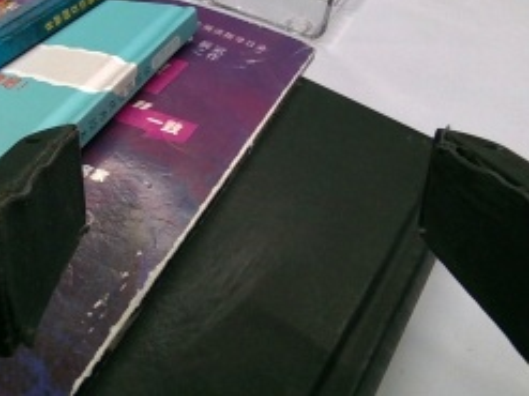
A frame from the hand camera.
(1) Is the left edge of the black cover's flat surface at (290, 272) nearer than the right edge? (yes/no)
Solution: Yes
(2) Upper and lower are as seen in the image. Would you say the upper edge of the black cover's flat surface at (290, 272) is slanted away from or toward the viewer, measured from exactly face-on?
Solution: Away
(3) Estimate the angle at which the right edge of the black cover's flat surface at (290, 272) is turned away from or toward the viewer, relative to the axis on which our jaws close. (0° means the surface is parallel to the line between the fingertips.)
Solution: 3 degrees away
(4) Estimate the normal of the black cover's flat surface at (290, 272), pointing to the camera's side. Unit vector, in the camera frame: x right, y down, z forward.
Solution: x=0.14, y=-0.57, z=-0.81
